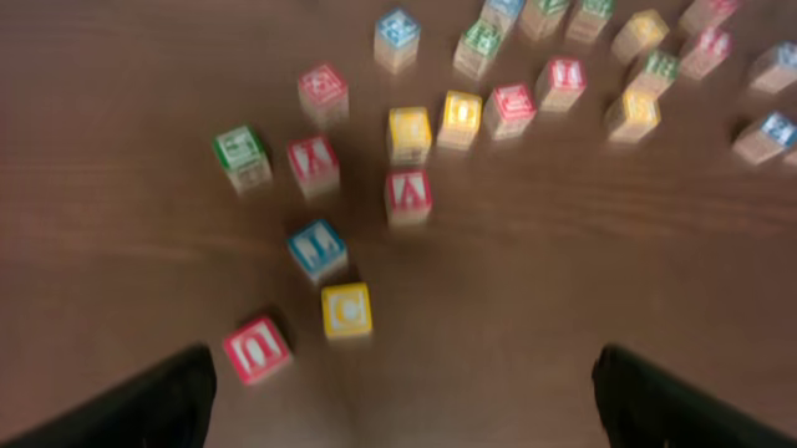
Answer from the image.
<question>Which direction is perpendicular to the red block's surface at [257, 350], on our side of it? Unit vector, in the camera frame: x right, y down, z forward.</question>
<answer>x=0.13, y=-0.34, z=-0.93</answer>
